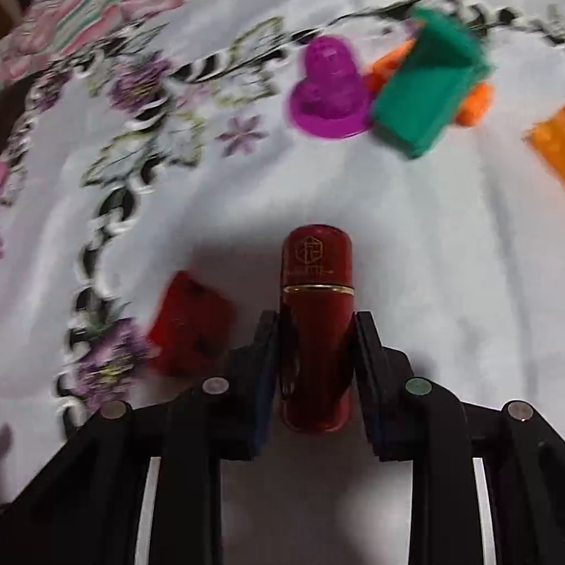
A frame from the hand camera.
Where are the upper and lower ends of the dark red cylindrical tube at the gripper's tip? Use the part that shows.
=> (319, 225) and (314, 432)
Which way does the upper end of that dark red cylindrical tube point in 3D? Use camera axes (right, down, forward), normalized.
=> [0.05, -0.99, 0.17]
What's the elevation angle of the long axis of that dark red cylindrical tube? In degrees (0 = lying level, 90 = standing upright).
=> 5 degrees
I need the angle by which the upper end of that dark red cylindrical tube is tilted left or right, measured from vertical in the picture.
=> right by 1 degree
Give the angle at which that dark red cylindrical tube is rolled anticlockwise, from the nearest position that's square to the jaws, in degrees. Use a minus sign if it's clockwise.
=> -1
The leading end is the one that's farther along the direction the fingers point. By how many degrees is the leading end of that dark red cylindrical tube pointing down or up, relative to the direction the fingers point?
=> up by 57 degrees
